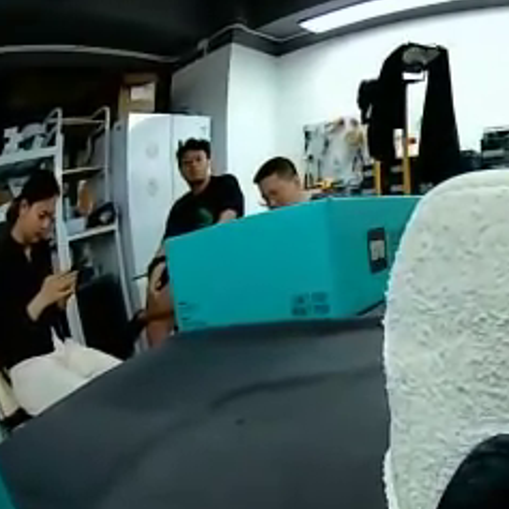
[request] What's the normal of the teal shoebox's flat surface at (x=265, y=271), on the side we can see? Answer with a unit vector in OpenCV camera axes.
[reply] x=-0.65, y=0.14, z=-0.75
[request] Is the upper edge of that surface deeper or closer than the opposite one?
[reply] Closer
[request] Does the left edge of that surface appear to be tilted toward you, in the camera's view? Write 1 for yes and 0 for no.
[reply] 0
